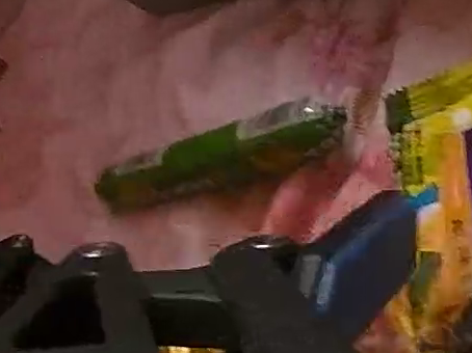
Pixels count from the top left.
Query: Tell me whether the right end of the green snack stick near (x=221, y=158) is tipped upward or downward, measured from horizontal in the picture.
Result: Up
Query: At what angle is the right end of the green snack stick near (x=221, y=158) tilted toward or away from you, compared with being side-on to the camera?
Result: Toward by 52 degrees
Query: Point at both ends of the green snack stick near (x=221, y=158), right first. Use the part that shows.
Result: (x=347, y=118) and (x=97, y=197)
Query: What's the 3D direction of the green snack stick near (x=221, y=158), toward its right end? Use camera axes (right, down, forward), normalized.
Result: (0.63, -0.18, -0.76)
